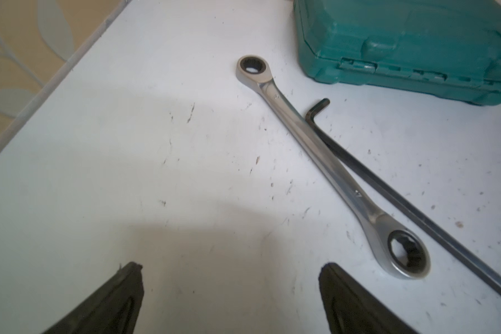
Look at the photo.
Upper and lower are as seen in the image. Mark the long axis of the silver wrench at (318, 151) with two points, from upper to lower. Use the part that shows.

(241, 56) and (420, 278)

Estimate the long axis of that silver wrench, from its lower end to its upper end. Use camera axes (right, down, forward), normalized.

x=-0.51, y=-0.79, z=0.33

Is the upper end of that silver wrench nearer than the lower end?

nope

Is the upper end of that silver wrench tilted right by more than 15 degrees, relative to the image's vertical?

nope

